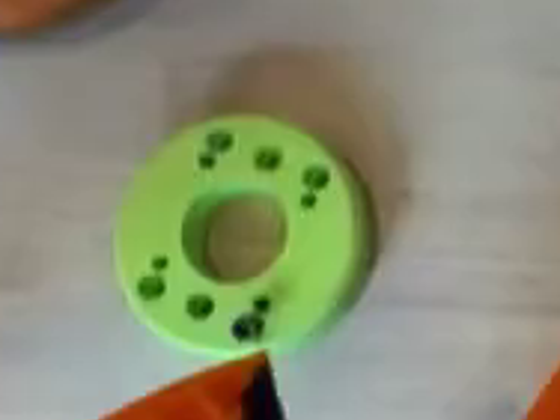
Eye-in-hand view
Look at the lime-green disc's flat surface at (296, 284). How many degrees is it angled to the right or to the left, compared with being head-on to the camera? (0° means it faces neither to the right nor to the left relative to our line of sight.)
left by 17 deg

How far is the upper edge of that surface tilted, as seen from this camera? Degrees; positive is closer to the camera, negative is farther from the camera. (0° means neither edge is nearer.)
-14

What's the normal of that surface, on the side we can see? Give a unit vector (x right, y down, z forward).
x=-0.30, y=-0.29, z=-0.91

